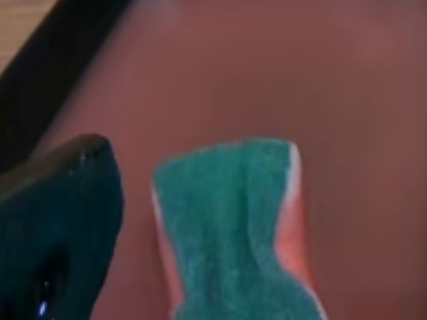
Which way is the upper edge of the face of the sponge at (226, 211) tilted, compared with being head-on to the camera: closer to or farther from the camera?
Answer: Farther
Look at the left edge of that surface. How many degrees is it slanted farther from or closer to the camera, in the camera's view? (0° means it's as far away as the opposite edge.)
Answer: Farther by 16 deg
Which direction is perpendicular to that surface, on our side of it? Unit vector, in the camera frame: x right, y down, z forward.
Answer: x=-0.24, y=-0.55, z=-0.80
